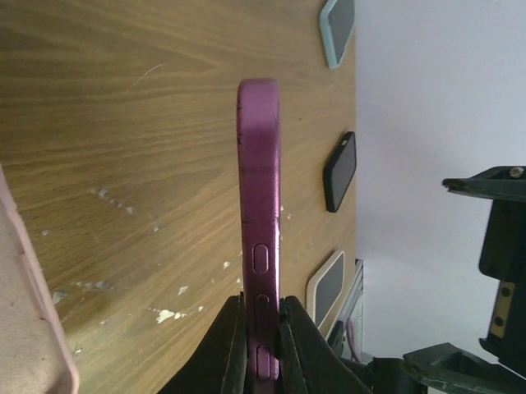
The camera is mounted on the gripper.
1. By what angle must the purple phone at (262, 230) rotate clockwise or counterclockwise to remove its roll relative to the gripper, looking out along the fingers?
turn it counterclockwise by 1 deg
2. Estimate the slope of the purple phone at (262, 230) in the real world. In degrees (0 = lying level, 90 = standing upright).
1 deg
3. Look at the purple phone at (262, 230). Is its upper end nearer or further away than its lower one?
nearer
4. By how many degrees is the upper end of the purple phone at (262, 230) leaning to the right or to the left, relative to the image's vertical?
0 deg
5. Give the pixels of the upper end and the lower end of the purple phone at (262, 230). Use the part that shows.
(261, 79) and (262, 393)
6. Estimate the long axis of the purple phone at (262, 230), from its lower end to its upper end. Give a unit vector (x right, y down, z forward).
x=0.00, y=-0.98, z=-0.18
